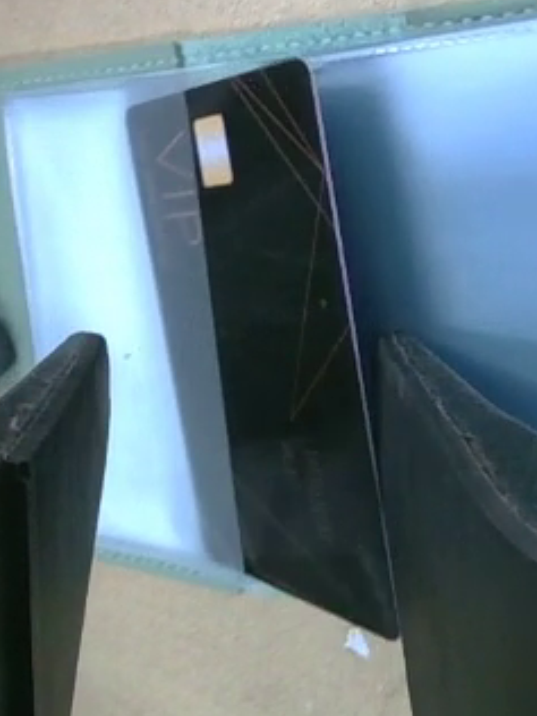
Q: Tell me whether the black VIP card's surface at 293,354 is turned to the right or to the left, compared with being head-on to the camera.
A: left
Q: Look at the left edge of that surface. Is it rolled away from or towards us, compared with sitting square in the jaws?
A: away
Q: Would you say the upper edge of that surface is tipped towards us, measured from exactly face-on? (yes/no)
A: yes
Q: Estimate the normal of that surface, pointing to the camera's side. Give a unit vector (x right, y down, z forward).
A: x=-0.68, y=0.26, z=-0.69
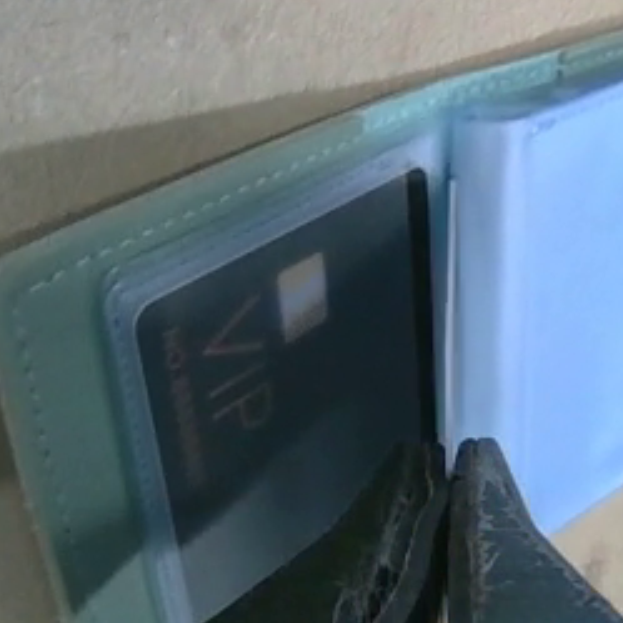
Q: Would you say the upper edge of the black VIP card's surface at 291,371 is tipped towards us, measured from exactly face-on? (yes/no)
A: yes
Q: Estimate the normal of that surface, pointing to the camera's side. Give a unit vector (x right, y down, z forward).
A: x=0.69, y=0.29, z=-0.66
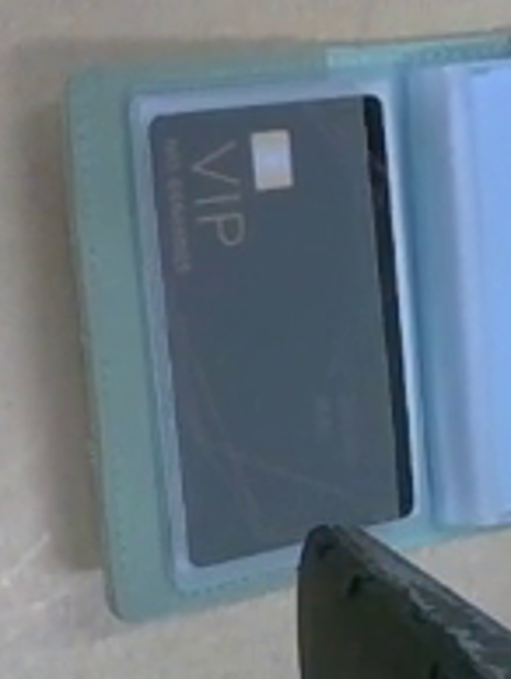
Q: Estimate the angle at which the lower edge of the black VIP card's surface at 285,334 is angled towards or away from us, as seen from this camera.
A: 4 degrees away
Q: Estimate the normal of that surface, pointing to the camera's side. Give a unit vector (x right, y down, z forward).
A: x=0.49, y=0.07, z=-0.87
